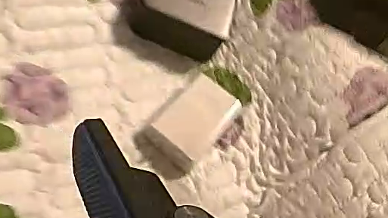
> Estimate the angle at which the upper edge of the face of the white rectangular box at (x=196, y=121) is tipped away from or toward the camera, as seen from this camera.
23° away
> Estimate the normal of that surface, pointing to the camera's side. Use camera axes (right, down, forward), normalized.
x=0.17, y=-0.41, z=-0.90
